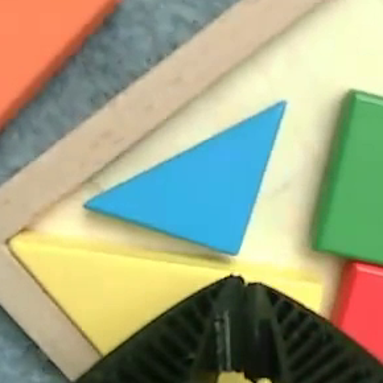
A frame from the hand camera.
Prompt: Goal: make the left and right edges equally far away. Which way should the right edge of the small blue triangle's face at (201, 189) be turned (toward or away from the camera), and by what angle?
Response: turn it 4 degrees away from the camera

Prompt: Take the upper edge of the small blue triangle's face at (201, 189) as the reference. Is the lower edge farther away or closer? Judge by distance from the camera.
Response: farther away

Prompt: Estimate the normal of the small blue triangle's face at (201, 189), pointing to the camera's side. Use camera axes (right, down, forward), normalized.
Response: (-0.08, 0.15, -0.98)

